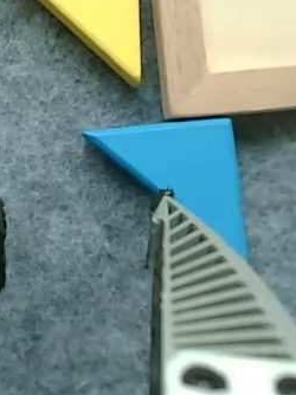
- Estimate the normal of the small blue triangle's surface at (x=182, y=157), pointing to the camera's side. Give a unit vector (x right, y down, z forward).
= (0.12, 0.09, -0.99)
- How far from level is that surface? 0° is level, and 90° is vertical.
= 2 degrees.
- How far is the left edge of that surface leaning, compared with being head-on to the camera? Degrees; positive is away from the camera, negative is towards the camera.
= -11
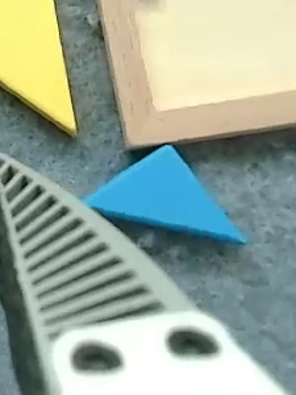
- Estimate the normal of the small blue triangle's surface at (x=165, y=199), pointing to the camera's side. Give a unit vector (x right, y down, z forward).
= (0.10, -0.12, -0.99)
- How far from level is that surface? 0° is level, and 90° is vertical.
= 1 degree.
